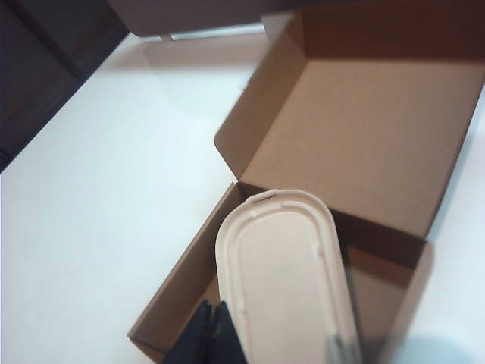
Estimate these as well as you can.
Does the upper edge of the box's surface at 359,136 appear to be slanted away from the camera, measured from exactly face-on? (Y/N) Y
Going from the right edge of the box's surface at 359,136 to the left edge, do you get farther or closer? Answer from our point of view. Farther.
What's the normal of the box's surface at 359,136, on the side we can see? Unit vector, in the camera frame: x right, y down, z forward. x=-0.45, y=-0.48, z=-0.75
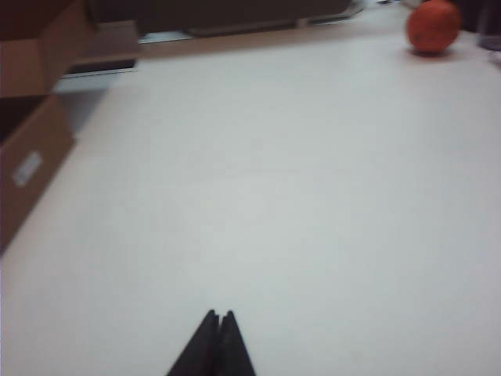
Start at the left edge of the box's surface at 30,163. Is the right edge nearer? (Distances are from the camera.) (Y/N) N
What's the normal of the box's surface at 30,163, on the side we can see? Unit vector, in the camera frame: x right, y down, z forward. x=1.00, y=-0.07, z=0.00
